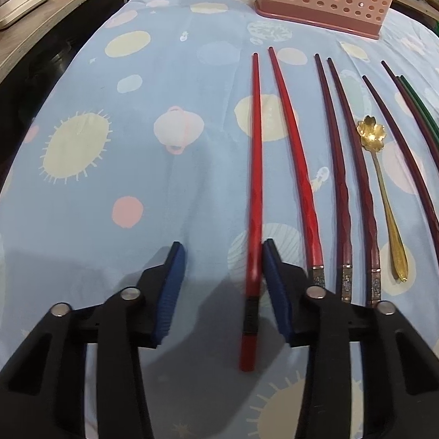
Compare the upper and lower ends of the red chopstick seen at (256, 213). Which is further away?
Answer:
Upper
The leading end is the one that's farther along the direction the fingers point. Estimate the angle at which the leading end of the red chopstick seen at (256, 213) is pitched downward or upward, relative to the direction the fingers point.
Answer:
47° up
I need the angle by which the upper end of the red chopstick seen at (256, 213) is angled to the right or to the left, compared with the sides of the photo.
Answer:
2° right
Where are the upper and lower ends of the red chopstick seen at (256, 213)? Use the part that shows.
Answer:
(254, 53) and (246, 371)
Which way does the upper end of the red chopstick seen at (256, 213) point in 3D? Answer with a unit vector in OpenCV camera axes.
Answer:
x=0.08, y=-0.94, z=0.32
